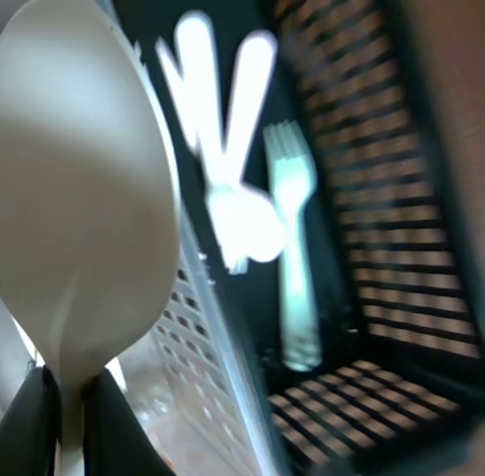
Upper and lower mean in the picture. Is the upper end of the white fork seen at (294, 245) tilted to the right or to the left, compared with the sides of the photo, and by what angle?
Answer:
to the left by 2 deg
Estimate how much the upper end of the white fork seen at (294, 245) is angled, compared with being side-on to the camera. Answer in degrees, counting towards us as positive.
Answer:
6
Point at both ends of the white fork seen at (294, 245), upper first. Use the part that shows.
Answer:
(289, 122) and (299, 371)
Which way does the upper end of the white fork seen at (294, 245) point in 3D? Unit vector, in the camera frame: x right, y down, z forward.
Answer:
x=-0.04, y=-1.00, z=-0.08
